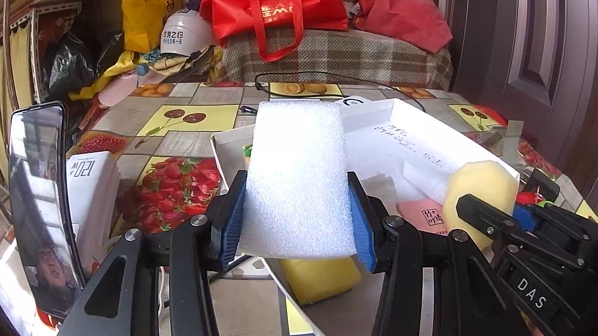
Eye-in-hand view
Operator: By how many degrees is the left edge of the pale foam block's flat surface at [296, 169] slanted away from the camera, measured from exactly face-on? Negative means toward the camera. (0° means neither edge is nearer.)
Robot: -3
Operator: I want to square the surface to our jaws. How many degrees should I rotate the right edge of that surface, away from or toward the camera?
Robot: Turn it toward the camera by 1°.
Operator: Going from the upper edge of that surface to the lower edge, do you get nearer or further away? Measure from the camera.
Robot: Nearer.
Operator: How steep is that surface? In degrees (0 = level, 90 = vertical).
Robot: 25°.
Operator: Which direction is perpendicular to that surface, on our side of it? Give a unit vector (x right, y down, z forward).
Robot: [0.05, -0.44, -0.90]
